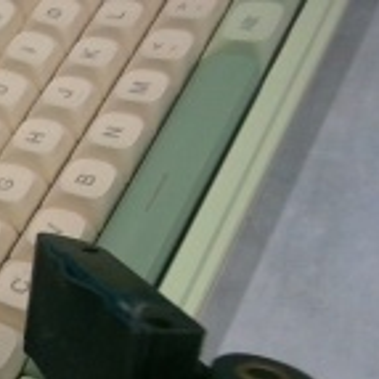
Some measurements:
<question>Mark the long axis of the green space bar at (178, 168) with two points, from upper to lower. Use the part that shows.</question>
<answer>(240, 50) and (124, 269)</answer>
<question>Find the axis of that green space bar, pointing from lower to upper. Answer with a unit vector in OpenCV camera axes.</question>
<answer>[0.30, -0.69, 0.66]</answer>
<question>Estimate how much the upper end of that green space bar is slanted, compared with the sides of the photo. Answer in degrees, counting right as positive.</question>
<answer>28</answer>
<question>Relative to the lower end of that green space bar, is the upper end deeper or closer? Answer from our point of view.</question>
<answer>Deeper</answer>
